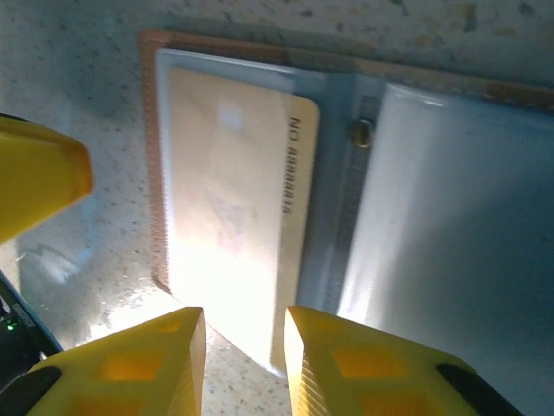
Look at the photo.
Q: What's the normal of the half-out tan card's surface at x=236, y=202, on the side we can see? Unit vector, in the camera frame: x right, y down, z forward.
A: [-0.62, 0.33, -0.72]
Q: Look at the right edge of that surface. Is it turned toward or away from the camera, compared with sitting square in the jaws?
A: Toward.
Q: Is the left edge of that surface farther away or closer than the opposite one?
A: Farther away.
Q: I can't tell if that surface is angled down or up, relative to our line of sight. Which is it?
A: Down.
